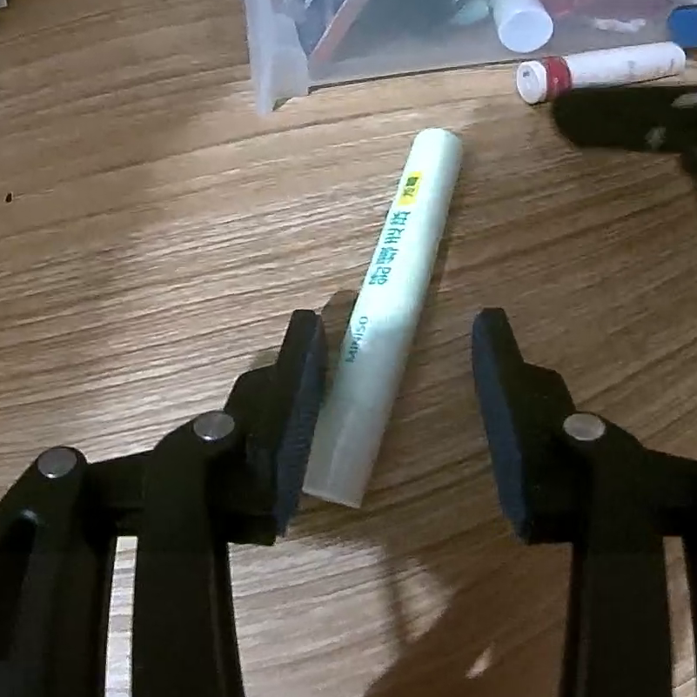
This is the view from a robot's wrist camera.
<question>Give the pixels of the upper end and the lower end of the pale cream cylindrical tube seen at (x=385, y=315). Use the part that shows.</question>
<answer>(x=443, y=129) and (x=326, y=499)</answer>
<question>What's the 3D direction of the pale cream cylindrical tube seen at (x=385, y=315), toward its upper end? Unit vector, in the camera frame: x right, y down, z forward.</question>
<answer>x=0.31, y=-0.91, z=0.29</answer>
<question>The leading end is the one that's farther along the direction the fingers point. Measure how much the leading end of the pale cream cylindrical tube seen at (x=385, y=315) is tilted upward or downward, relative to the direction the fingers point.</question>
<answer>39° up</answer>
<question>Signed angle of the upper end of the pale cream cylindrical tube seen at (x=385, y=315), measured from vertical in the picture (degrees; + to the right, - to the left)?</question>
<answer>18</answer>
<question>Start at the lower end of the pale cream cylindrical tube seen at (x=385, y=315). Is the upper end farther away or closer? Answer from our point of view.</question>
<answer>Farther away</answer>
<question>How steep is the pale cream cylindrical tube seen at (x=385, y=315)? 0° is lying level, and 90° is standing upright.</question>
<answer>2°</answer>
